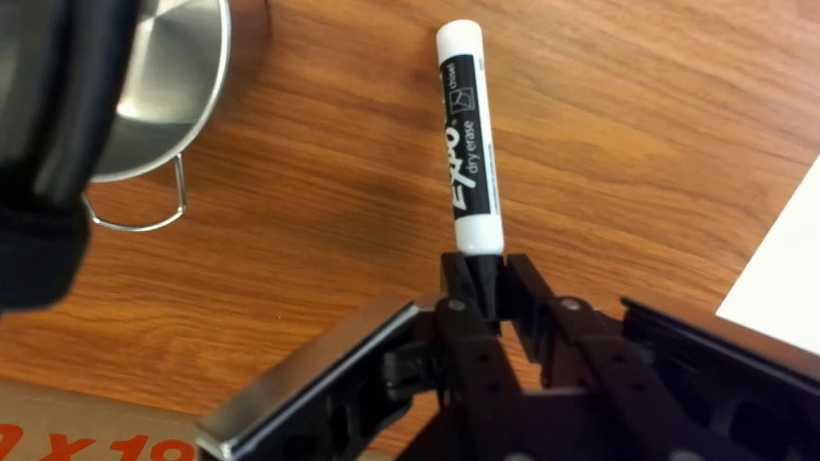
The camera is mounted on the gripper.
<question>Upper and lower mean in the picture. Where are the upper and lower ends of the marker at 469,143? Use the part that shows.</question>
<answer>458,20 and 479,256</answer>
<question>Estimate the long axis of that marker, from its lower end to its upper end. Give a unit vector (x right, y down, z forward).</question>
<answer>(-0.06, -0.97, 0.22)</answer>
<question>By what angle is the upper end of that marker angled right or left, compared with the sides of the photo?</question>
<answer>5° left</answer>
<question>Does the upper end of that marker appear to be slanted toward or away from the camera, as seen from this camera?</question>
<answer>away from the camera</answer>
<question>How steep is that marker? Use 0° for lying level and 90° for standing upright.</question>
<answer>35°</answer>
